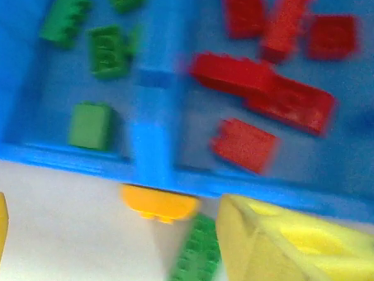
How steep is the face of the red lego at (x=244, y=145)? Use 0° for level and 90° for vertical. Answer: 2°
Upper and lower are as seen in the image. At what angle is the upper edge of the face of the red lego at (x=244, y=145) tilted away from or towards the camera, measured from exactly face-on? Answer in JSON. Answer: {"direction": "away", "degrees": 7}
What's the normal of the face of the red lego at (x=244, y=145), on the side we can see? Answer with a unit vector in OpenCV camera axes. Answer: [-0.10, -0.13, -0.99]
